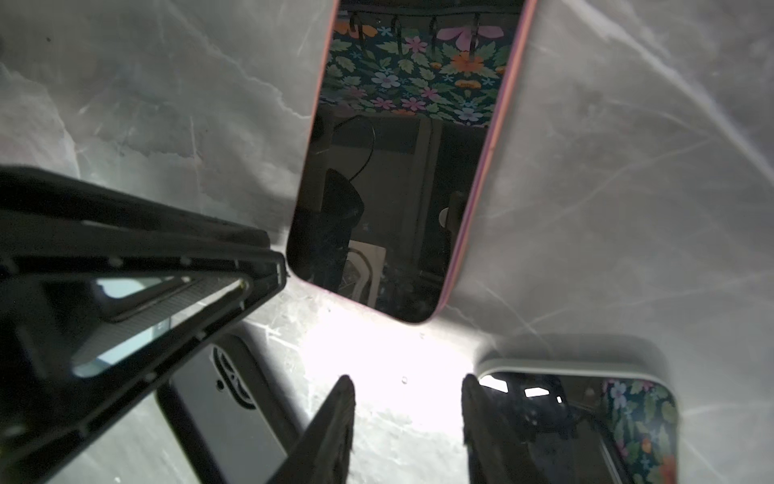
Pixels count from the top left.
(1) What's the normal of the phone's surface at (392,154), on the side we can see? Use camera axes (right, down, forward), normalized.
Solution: x=-0.30, y=0.14, z=-0.94
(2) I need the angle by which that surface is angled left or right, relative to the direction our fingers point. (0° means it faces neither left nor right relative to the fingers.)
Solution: 16° left
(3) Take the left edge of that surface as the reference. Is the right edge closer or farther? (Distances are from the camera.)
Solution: Closer
